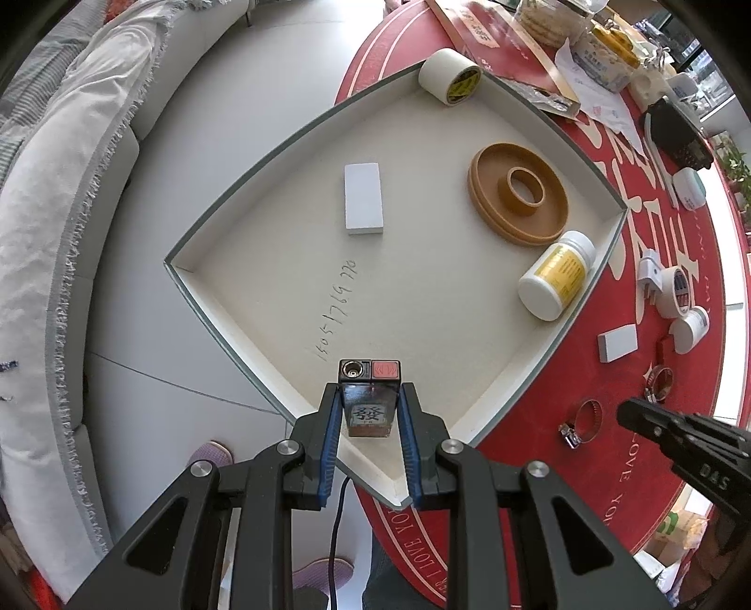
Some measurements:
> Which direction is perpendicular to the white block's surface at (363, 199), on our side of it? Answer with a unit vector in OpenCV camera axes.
x=0.04, y=-0.15, z=-0.99
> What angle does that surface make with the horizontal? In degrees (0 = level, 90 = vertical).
2 degrees
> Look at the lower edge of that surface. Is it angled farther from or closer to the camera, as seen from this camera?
closer
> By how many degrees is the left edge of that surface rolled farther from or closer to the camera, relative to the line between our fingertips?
0 degrees
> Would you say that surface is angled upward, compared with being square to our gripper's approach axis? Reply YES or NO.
YES
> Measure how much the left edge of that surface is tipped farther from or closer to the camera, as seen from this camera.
0 degrees
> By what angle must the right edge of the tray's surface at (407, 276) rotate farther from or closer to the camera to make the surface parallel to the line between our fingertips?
0 degrees
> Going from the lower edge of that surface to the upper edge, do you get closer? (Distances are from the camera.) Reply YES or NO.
NO
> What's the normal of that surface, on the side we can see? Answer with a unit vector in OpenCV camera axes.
x=0.03, y=-0.12, z=-0.99
